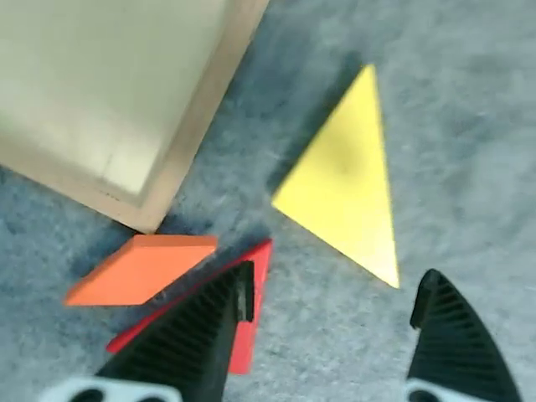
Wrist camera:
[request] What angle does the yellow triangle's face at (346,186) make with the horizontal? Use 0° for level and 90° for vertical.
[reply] 1°
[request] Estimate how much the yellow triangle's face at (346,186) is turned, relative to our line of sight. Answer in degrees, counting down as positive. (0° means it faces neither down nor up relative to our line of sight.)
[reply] 12
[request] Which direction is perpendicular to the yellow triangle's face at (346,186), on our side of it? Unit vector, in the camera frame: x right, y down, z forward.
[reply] (-0.02, 0.24, -0.97)
